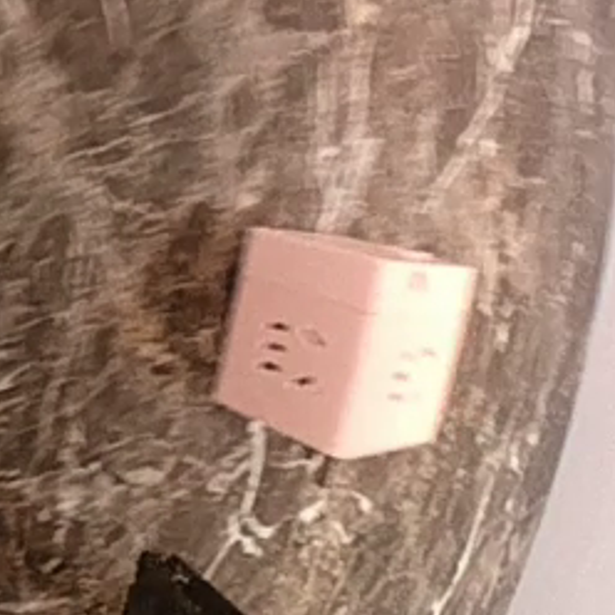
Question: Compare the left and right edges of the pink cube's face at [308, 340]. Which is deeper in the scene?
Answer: the left edge

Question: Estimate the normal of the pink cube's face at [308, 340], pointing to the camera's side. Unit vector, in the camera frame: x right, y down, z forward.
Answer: x=-0.60, y=-0.01, z=-0.80

